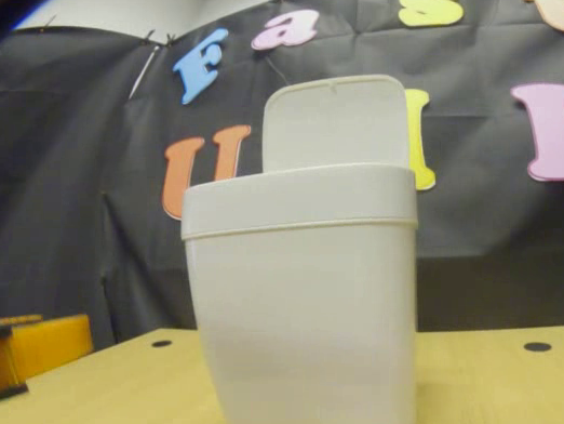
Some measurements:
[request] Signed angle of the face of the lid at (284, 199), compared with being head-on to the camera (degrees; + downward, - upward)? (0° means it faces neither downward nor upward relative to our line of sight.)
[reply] -10
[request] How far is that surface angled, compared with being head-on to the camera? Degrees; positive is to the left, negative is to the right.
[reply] 18
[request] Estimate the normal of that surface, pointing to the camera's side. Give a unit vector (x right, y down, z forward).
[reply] x=-0.31, y=-0.13, z=-0.94
